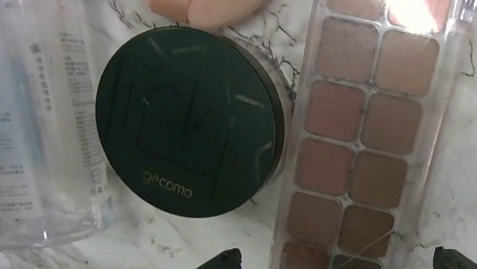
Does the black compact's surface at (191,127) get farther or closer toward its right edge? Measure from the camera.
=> closer
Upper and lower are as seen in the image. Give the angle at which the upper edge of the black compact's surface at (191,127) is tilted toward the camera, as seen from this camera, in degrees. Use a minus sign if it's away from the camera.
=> 9
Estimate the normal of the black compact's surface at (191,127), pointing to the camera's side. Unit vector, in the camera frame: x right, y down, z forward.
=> [-0.35, 0.15, -0.92]
